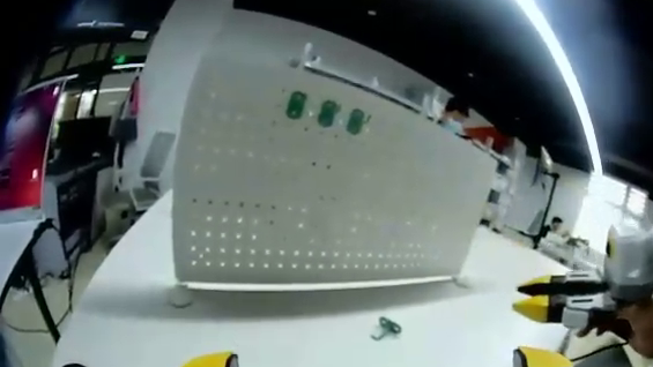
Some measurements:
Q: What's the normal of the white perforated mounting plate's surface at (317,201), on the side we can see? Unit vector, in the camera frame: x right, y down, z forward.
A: [0.34, 0.20, -0.92]
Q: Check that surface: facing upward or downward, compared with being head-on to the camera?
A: down
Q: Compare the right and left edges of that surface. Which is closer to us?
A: left
